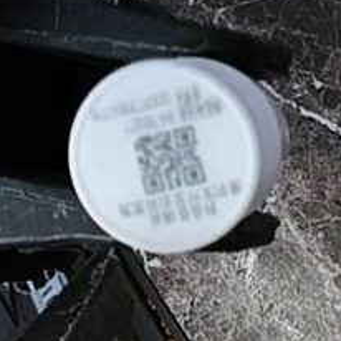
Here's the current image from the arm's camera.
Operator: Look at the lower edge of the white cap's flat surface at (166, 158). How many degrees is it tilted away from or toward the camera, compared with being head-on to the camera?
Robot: away by 8°
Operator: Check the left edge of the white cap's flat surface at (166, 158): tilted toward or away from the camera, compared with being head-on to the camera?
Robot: away
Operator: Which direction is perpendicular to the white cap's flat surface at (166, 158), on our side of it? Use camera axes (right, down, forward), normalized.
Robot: [-0.19, 0.16, -0.97]
